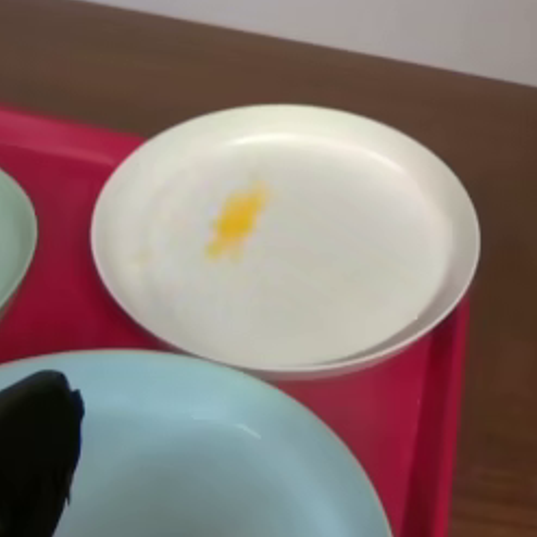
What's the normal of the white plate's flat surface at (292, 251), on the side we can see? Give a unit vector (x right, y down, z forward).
[0.04, -0.66, -0.75]

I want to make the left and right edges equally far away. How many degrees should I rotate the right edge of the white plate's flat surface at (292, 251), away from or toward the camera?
turn it 5° toward the camera

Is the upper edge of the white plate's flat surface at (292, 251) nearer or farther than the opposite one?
farther

